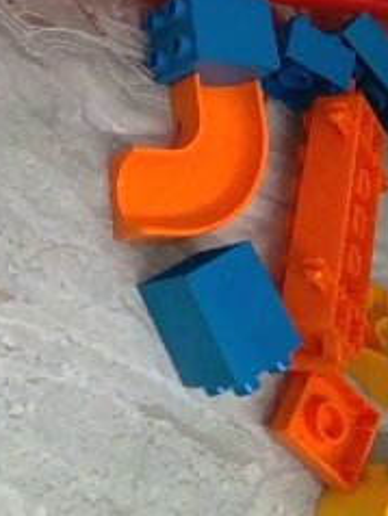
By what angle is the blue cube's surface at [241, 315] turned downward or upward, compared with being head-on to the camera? 7° up
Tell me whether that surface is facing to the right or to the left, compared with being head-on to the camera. right
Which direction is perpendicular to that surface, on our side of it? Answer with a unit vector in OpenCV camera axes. x=0.52, y=-0.15, z=-0.84
